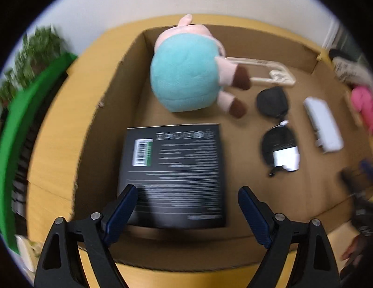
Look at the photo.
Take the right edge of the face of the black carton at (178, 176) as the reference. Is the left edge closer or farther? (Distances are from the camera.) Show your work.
Normal (right, down, forward): (-0.09, -0.43, -0.90)
Result: farther
